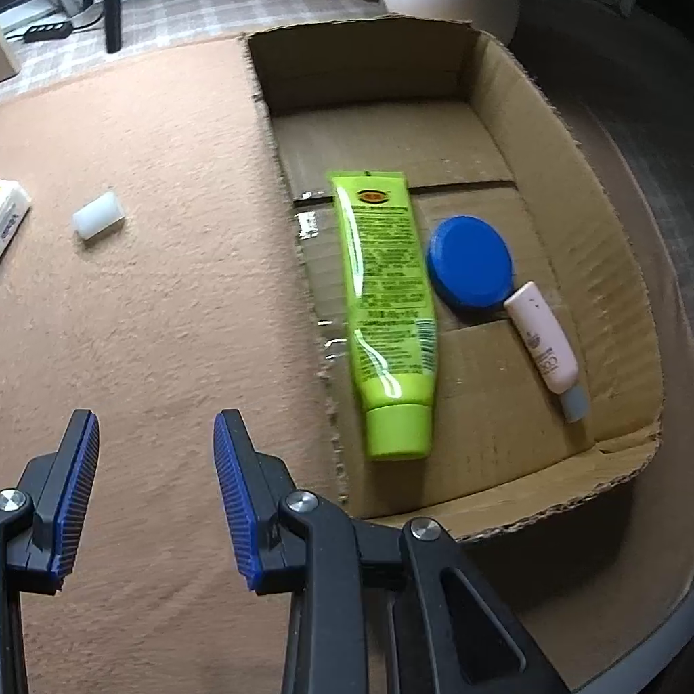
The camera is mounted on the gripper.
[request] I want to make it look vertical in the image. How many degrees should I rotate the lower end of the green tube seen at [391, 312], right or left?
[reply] turn it left by 7°
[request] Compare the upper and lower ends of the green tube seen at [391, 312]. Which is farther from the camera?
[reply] upper
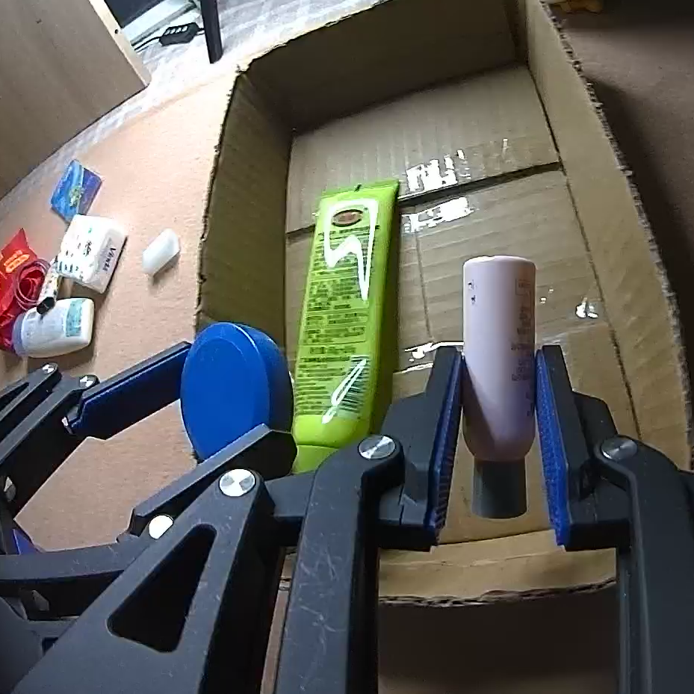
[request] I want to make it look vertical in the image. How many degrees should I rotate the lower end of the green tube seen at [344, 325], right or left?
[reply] turn it right by 6°
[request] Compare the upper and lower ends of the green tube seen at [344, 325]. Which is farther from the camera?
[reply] upper
